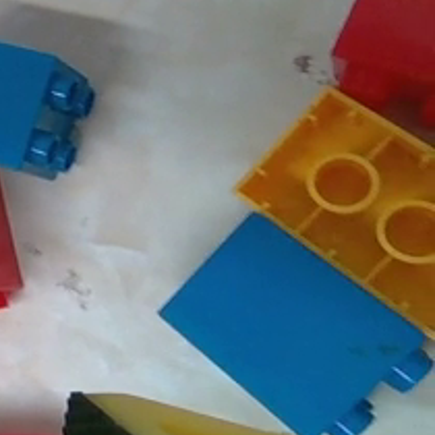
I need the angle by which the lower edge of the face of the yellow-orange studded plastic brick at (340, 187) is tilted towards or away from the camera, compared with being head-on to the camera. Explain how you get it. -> Normal (right, down, forward): (-0.08, 0.05, -1.00)
Result: 1 deg away from the camera.
